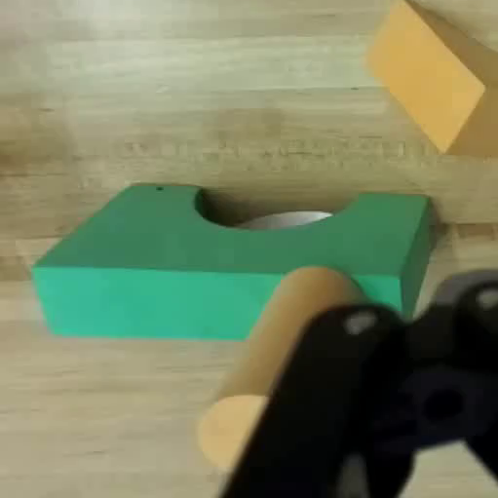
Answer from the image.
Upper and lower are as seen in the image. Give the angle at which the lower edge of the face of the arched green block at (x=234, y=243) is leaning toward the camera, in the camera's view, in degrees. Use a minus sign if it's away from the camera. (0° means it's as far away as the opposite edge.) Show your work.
Normal (right, down, forward): [-0.15, -0.85, -0.51]
Result: 60
